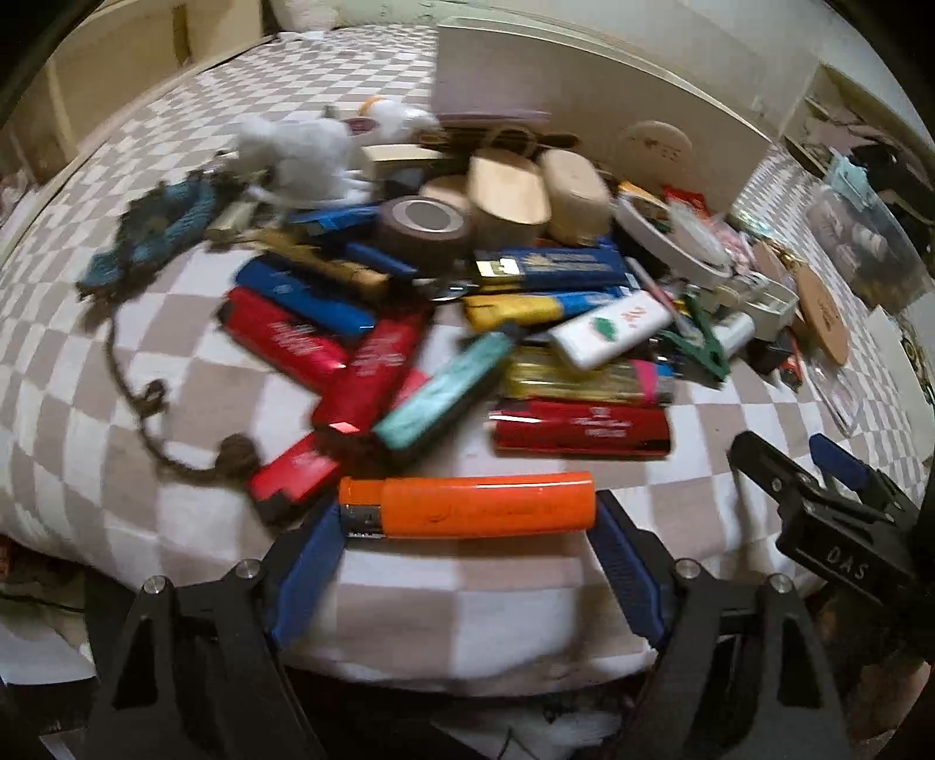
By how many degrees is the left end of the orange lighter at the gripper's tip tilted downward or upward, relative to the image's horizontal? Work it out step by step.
Ends: left 338,508; right 595,500
Result: 2 degrees down
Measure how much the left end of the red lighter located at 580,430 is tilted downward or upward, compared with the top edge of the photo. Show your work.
Ends: left 488,420; right 671,438
Result: 6 degrees up
